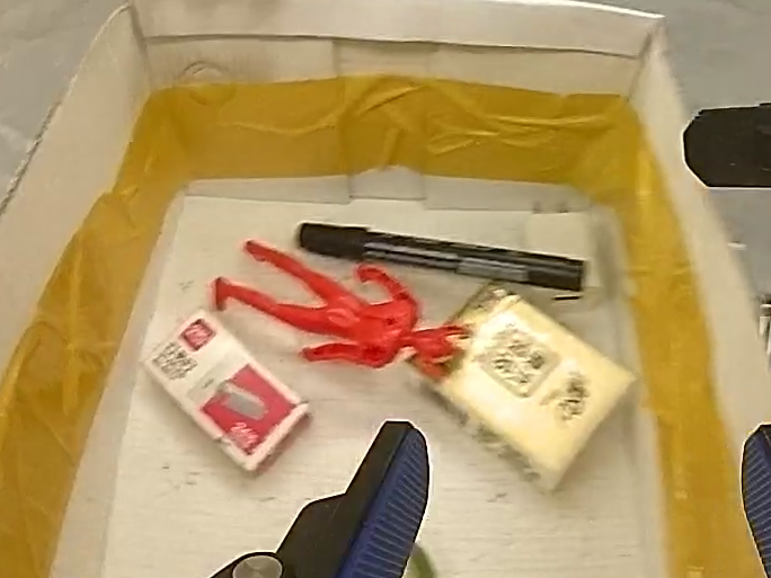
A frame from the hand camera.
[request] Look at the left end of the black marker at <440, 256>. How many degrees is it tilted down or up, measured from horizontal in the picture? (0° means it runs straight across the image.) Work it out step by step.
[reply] Ends: left <296, 235>; right <586, 278>
Result: Up by 8°.
